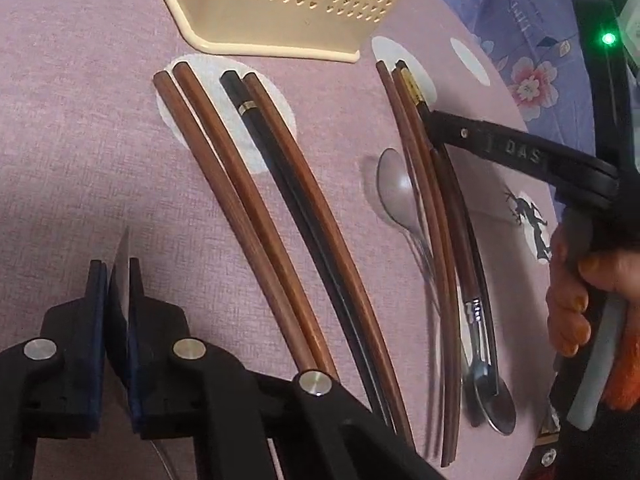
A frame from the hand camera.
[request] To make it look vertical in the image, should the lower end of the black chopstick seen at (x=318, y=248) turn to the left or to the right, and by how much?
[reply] turn it left by 24 degrees
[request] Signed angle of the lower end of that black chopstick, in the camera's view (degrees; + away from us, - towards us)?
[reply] -3
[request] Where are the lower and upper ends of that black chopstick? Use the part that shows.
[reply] (x=386, y=432) and (x=225, y=72)
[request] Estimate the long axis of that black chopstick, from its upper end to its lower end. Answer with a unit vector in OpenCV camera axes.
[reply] [0.44, 0.89, -0.06]
